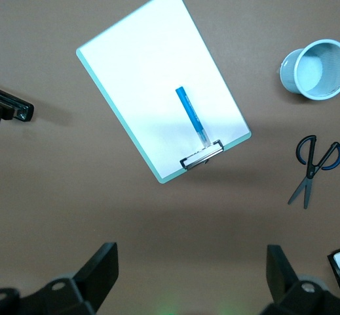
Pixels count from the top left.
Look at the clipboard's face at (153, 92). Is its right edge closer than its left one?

yes

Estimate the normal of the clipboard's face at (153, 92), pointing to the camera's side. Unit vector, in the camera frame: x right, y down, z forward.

(-0.17, 0.27, -0.95)

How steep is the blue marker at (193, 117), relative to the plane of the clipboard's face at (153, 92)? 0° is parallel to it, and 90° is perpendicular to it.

6°

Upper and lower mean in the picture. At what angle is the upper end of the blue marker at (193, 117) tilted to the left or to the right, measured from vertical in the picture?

left by 27°

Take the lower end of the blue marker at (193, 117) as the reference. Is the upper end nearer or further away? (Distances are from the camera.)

nearer

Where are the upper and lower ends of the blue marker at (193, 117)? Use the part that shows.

(178, 88) and (208, 146)

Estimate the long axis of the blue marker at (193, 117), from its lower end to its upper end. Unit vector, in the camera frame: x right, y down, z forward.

(-0.48, -0.84, -0.26)

